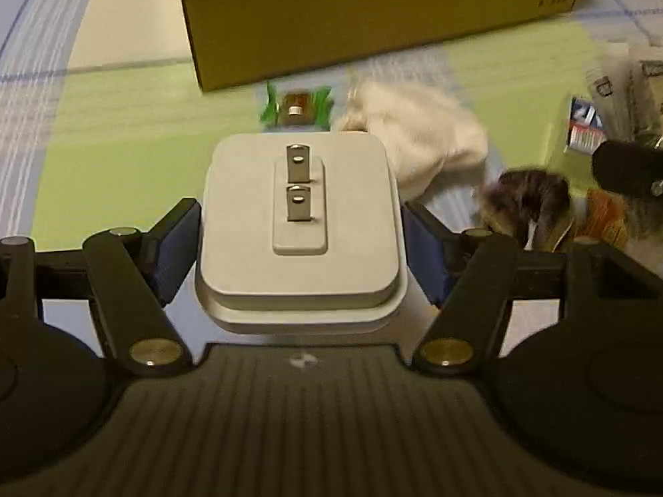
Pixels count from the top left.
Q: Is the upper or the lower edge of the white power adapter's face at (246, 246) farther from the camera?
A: the upper edge
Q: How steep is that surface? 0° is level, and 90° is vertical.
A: 1°
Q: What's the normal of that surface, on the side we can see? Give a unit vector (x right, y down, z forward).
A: [0.02, -0.44, -0.90]
